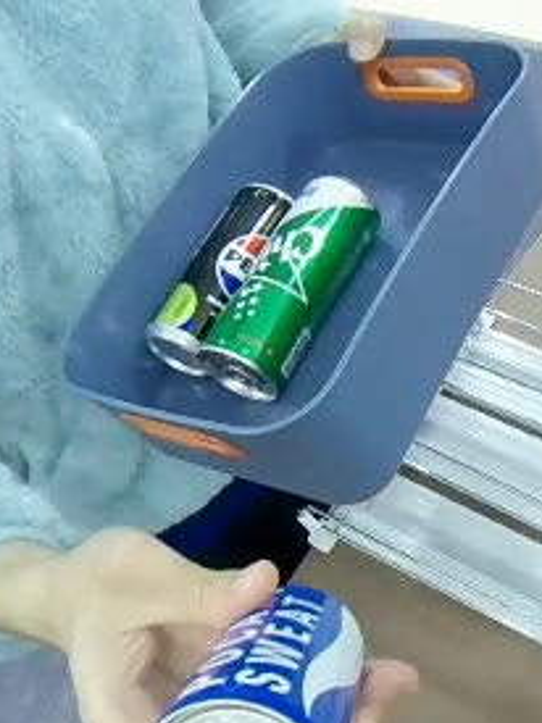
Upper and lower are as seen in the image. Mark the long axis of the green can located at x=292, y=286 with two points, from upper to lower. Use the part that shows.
x=355, y=184 and x=234, y=391
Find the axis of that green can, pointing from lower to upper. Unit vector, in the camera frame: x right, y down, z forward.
(0.45, -0.84, 0.31)
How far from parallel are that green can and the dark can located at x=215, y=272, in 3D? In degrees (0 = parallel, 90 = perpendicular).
2 degrees.
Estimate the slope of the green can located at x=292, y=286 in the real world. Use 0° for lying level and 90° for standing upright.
3 degrees.
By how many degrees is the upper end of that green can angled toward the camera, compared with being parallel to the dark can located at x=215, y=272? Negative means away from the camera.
0
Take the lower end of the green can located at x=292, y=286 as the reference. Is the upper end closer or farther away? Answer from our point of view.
Farther away.
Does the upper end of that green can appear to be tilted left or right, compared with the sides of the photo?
Right.
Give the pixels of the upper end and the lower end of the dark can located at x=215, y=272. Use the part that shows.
x=273, y=187 and x=160, y=360
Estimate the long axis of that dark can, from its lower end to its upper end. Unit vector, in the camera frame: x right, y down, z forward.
(0.48, -0.82, 0.30)
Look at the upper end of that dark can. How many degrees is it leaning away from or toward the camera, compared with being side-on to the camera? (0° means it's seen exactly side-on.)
Away by 21 degrees.
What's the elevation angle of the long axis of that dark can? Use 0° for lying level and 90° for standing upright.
2 degrees.
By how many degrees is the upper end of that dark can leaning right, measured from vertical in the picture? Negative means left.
33
